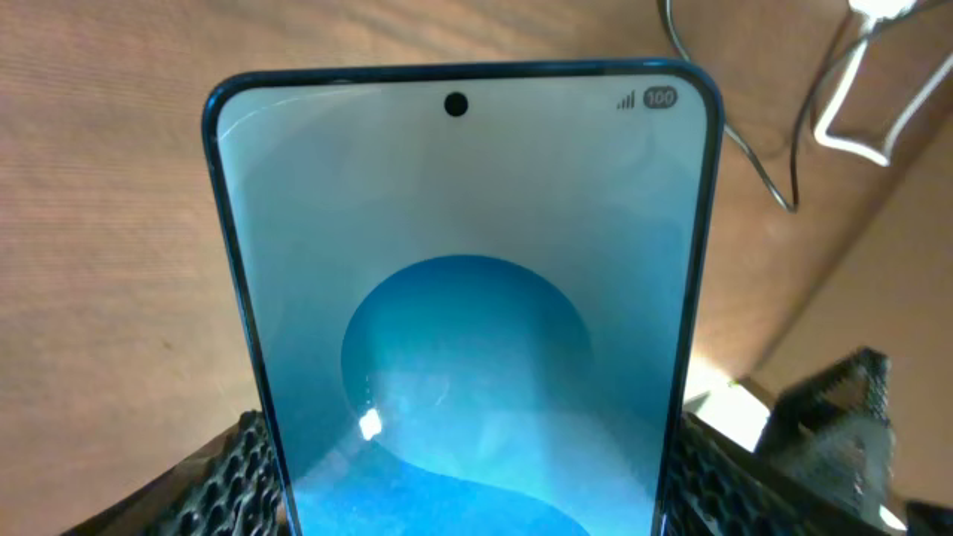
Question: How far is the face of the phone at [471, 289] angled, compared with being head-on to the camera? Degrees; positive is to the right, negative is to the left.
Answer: -1

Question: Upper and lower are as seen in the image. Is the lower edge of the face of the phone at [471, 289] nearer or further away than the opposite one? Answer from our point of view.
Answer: Further away.

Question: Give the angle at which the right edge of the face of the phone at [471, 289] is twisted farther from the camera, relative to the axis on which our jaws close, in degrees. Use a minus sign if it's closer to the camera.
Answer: 0

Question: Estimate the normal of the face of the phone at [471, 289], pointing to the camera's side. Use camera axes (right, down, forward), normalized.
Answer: x=-0.01, y=0.35, z=-0.94

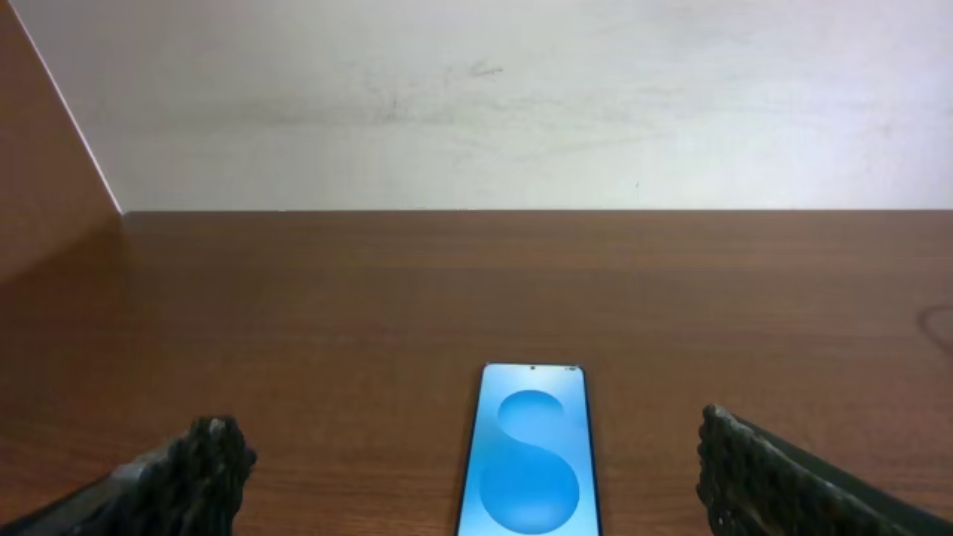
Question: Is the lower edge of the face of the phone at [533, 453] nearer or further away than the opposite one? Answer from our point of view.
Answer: Nearer.

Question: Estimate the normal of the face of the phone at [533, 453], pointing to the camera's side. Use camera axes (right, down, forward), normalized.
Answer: x=-0.07, y=-0.86, z=-0.50

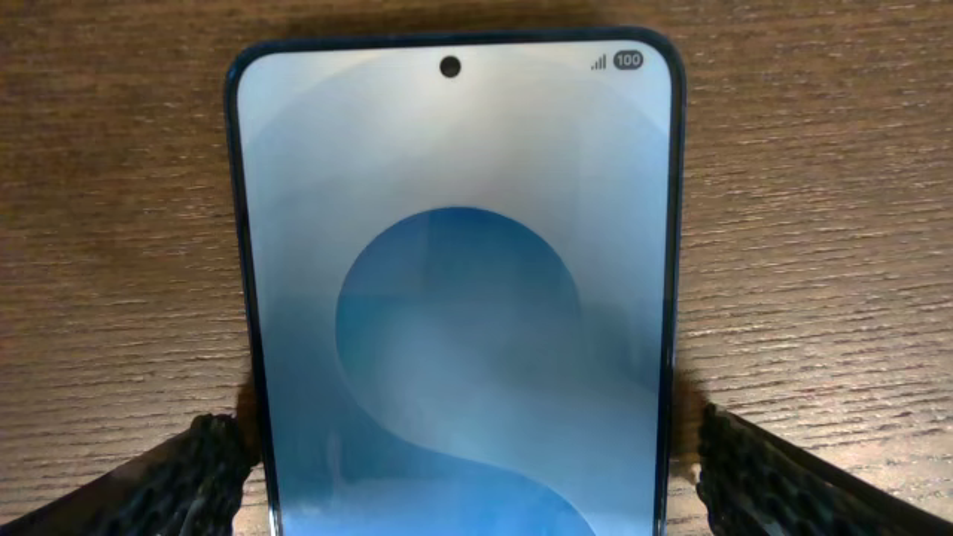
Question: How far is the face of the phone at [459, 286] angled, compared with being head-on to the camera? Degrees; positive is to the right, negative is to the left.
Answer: -3

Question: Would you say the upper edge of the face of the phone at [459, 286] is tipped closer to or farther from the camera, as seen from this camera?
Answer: Closer to the camera.

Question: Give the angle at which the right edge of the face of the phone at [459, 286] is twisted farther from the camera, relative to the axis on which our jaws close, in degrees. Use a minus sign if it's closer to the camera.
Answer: -1

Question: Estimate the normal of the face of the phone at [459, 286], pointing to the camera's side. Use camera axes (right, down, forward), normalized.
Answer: x=-0.02, y=0.17, z=-0.99

